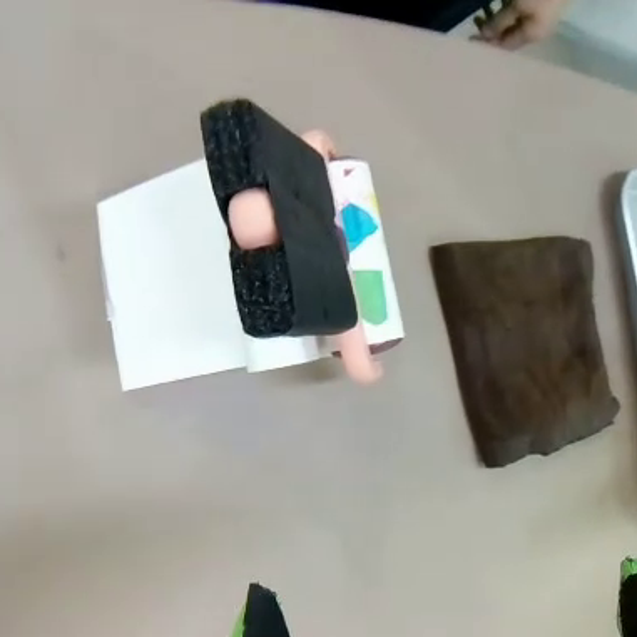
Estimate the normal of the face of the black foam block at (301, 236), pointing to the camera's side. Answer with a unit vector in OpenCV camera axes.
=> [0.92, -0.24, -0.30]
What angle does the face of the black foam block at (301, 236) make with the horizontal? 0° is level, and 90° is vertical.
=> 45°
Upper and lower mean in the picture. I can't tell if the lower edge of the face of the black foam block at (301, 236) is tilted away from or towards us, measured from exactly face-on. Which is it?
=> towards
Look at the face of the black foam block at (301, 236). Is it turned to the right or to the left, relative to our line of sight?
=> right
